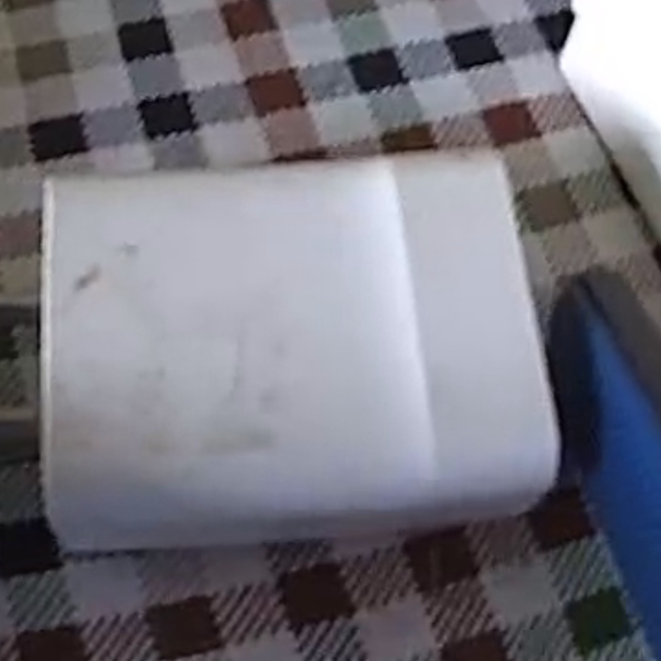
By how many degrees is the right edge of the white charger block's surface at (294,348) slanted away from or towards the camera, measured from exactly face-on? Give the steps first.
Normal (right, down, forward): [0.09, -0.31, -0.95]
Result: away from the camera by 4°
